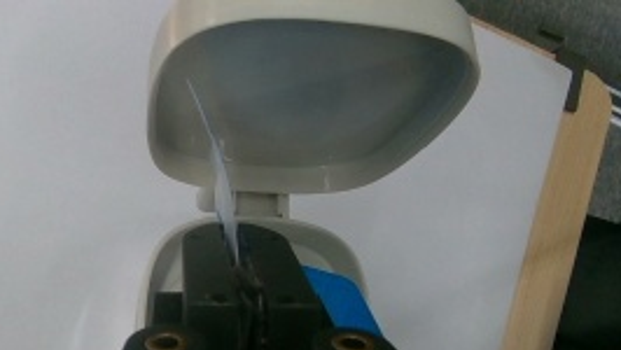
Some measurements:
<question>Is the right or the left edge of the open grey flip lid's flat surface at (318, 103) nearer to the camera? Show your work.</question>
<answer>Normal (right, down, forward): x=0.07, y=0.90, z=-0.44
Result: The left edge</answer>
